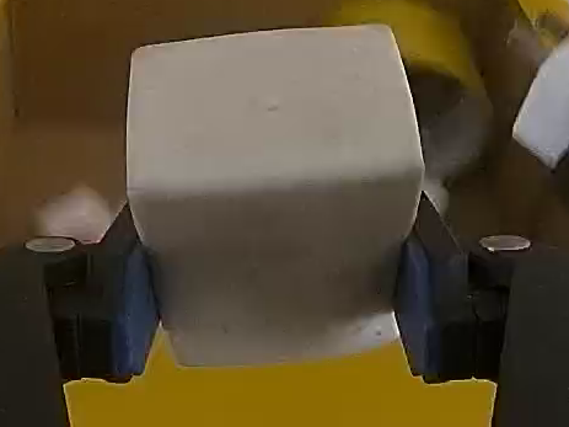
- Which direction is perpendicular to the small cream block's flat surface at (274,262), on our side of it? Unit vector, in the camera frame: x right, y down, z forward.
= x=0.05, y=0.75, z=-0.66
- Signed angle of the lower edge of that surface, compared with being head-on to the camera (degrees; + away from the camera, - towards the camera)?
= 52
